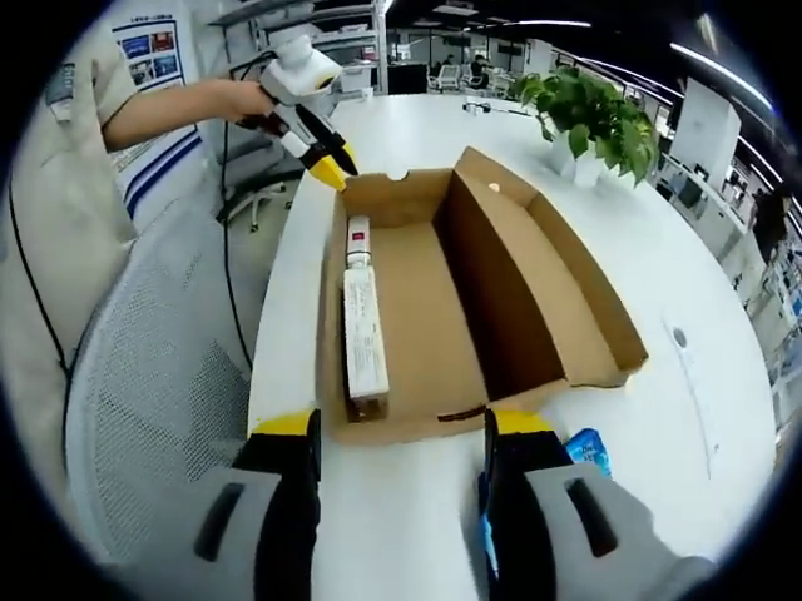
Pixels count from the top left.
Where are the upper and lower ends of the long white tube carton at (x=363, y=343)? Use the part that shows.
(x=357, y=267) and (x=371, y=418)

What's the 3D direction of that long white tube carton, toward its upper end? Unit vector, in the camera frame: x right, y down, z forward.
x=-0.15, y=-0.81, z=0.57

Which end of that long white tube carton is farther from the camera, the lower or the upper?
the upper end

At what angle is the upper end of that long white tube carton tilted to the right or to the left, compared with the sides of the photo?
5° to the left

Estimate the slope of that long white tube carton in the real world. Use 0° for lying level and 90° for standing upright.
2°

